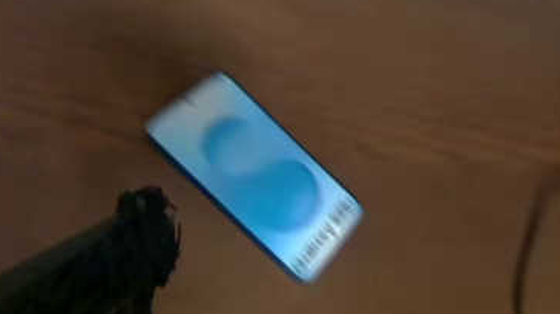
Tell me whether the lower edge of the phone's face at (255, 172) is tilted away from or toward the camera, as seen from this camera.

Toward the camera.

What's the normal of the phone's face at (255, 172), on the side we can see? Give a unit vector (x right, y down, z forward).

(0.30, -0.29, -0.91)

